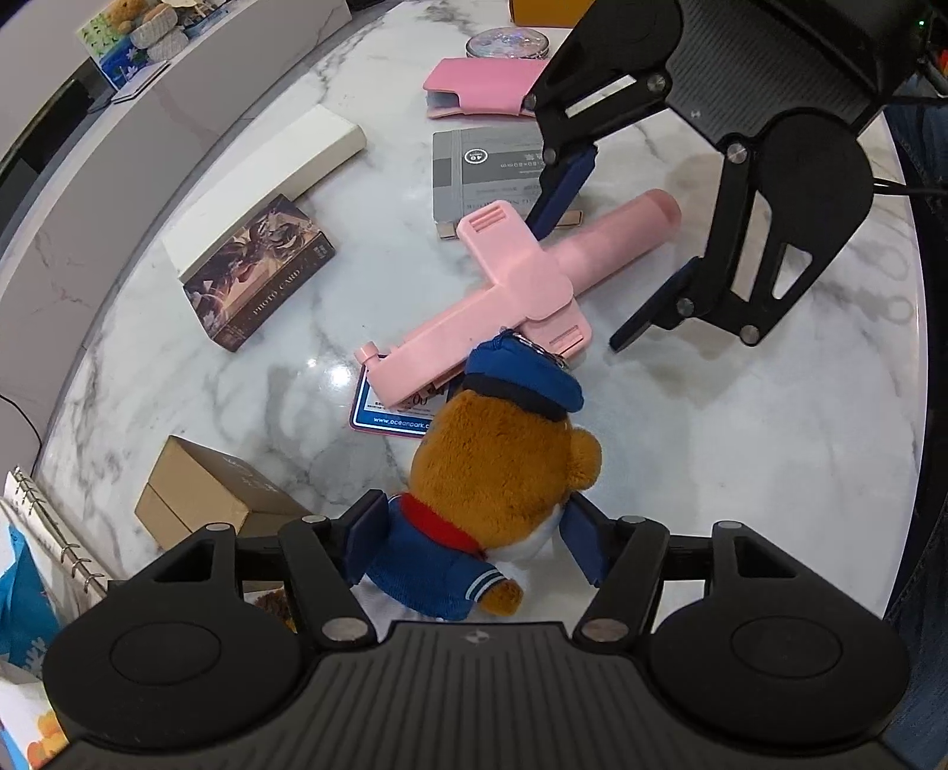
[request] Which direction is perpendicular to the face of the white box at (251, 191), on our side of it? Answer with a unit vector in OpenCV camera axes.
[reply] [-0.09, -0.29, -0.95]
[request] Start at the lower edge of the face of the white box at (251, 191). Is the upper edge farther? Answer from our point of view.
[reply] Yes.
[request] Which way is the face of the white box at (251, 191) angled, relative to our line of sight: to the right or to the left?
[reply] Left.
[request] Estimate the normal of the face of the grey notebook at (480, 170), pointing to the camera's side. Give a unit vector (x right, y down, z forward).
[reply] [-0.10, -0.32, -0.94]
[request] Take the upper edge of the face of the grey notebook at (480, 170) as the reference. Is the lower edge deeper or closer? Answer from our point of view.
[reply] Closer.
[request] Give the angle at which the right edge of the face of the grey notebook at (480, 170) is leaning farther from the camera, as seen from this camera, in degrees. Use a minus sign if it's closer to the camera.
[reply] -7
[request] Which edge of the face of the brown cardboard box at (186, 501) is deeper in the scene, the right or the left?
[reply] Left.
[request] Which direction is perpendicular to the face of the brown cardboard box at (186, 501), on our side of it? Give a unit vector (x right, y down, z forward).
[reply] [-0.11, -0.33, -0.94]
